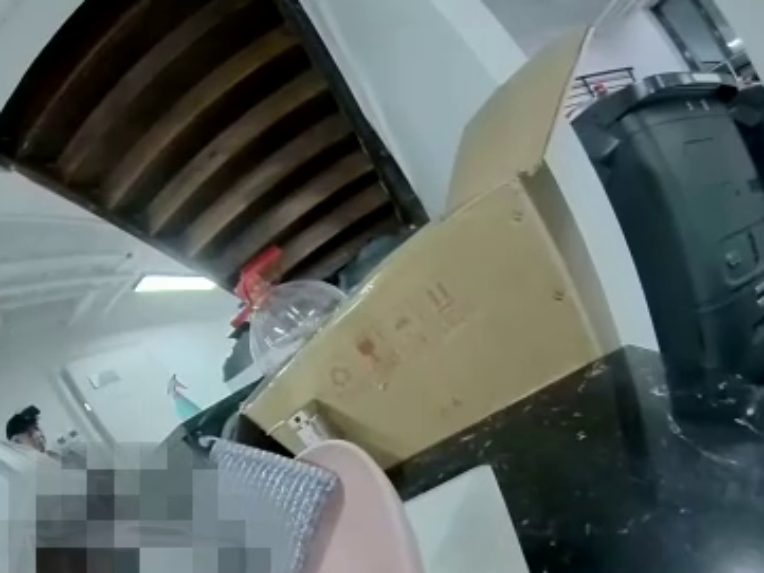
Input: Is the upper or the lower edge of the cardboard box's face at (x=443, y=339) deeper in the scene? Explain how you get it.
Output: Normal (right, down, forward): x=-0.08, y=0.10, z=-0.99
Result: Lower
